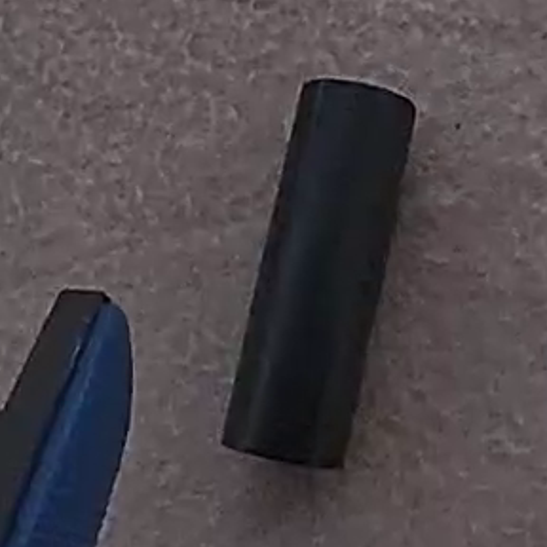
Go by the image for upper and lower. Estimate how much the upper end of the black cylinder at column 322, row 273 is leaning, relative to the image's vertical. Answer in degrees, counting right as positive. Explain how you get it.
Ends: upper column 360, row 81; lower column 283, row 464
Result: 11
